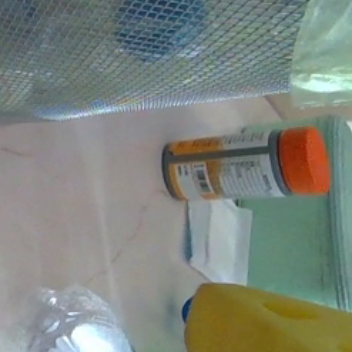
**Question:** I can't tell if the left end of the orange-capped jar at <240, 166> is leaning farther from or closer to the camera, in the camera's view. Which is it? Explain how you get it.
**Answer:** Ends: left <163, 173>; right <328, 158>
Axis, right to left (right, down, forward): (-0.91, 0.11, 0.39)
Result: farther

